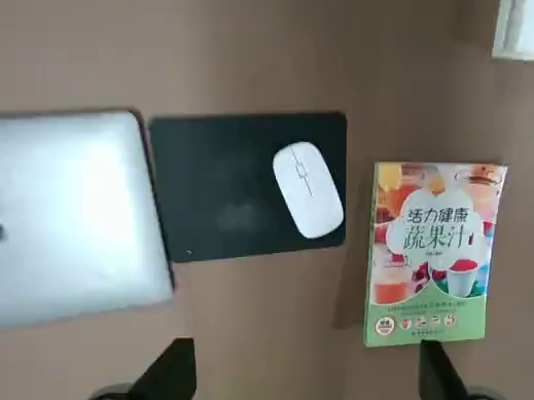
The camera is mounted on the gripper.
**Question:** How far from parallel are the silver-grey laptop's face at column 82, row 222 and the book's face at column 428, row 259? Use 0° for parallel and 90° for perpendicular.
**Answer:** 6°

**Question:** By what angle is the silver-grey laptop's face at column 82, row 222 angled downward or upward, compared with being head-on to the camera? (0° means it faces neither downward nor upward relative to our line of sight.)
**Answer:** Down by 21°

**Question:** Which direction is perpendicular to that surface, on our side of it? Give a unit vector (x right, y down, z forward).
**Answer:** x=0.12, y=0.29, z=-0.95

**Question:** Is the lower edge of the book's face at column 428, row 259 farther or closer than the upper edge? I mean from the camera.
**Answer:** Farther

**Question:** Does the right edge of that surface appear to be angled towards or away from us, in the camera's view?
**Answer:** Away

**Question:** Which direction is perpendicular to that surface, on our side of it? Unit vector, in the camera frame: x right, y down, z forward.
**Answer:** x=0.08, y=0.19, z=-0.98

